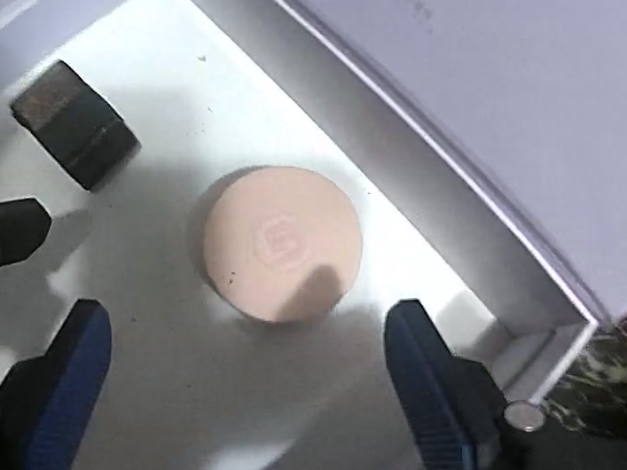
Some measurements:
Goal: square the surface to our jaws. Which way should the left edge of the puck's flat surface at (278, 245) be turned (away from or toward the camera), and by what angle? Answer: turn it 7 deg toward the camera
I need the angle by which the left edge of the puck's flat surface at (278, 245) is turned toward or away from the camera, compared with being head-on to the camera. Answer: 3 deg away from the camera
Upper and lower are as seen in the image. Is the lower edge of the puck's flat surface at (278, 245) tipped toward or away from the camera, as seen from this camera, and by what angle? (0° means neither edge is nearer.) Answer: 13 deg toward the camera
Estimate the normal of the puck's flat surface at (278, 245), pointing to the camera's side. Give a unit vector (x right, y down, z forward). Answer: (0.00, -0.24, -0.97)
